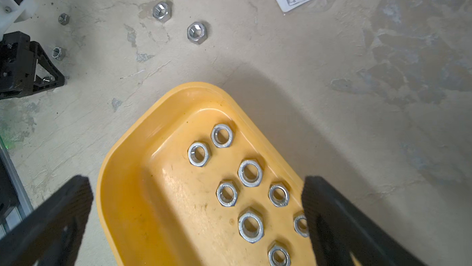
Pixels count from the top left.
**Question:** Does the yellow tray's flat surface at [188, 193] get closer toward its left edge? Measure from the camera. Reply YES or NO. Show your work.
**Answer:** Normal (right, down, forward): x=-0.14, y=0.01, z=-0.99
Result: NO

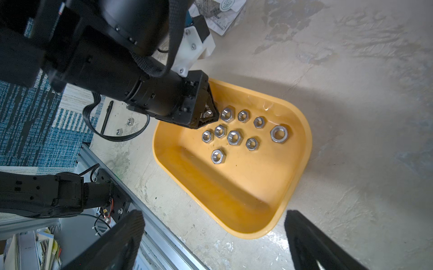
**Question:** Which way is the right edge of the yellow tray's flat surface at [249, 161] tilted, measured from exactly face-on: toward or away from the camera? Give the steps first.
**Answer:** Normal (right, down, forward): x=-0.51, y=-0.17, z=-0.85
Result: toward

